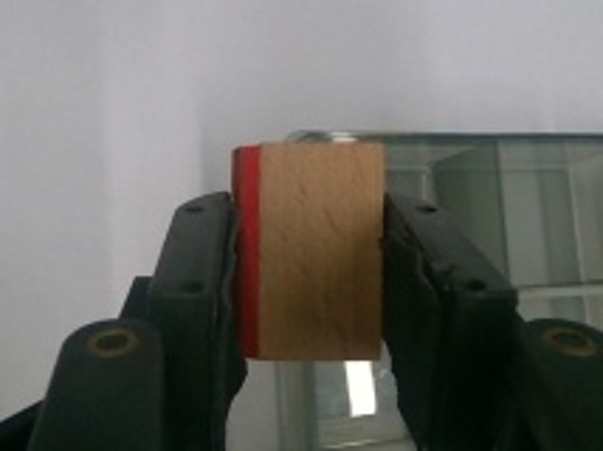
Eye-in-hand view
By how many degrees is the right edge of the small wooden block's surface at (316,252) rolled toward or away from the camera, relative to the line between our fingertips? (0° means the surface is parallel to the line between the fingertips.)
Away from the camera by 2 deg.
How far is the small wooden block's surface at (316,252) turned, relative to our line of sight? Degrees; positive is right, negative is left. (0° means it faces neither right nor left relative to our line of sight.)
9
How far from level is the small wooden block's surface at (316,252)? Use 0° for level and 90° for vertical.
13 deg.
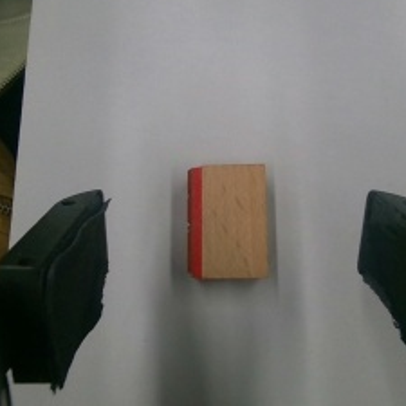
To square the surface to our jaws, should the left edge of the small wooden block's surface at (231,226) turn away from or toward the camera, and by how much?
Turn it toward the camera by 2 deg.
